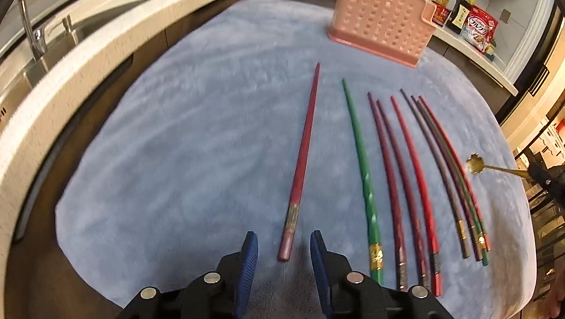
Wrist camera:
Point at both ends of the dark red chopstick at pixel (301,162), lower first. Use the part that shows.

(283,262) and (318,63)

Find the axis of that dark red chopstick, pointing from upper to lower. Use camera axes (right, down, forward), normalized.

[-0.19, 0.80, -0.57]

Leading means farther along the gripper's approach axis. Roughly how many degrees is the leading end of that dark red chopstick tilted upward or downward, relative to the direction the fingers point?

up by 45 deg

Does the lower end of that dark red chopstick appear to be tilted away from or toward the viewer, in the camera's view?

toward

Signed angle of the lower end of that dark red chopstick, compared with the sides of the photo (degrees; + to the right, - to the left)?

-10

